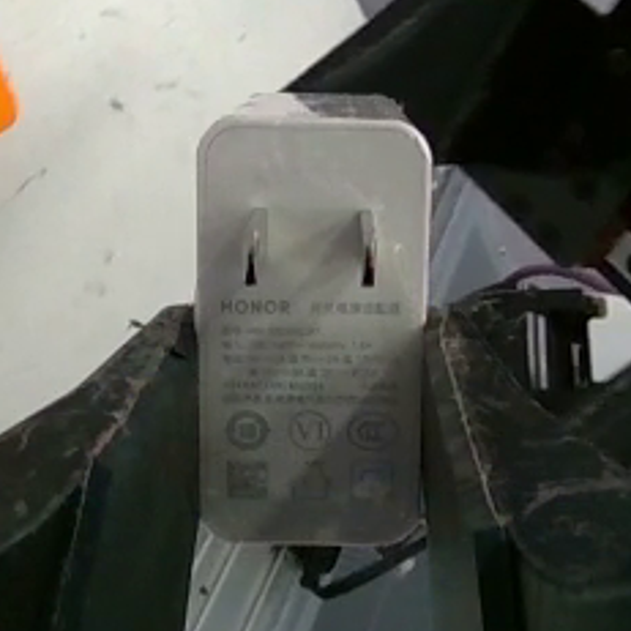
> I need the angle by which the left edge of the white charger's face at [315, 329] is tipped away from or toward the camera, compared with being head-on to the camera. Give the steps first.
Normal (right, down, forward): [0.01, 0.17, -0.99]
Result: 1° toward
